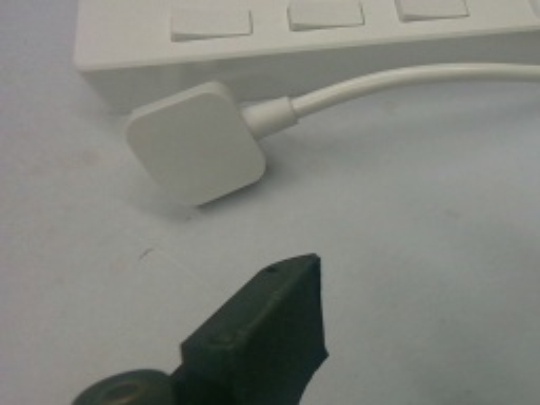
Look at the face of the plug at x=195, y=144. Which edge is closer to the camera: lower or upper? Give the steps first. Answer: Normal (right, down, forward): x=0.11, y=0.45, z=-0.89
Result: upper
